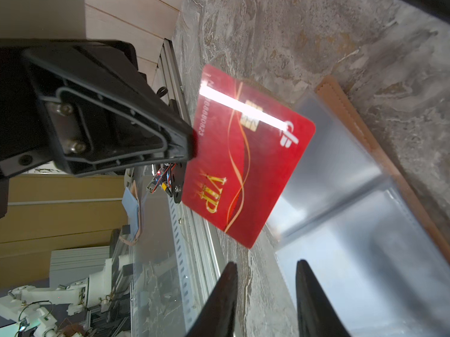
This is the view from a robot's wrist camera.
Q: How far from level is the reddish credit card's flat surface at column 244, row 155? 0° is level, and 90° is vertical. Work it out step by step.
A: Normal (right, down, forward): [-0.45, 0.42, -0.79]
Up: [-0.87, -0.05, -0.49]
Result: 40°
